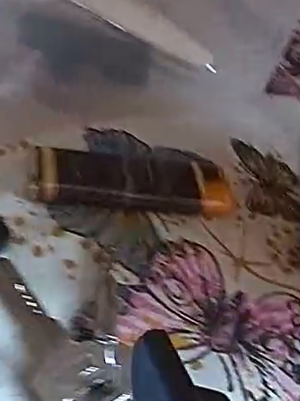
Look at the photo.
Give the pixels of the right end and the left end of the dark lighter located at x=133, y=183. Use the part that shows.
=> x=236, y=192 and x=30, y=174
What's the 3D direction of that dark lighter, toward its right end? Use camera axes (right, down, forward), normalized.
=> [0.92, 0.07, 0.38]
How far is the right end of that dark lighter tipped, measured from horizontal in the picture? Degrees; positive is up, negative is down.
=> -5
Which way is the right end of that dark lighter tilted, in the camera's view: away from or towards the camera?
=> Away from the camera.
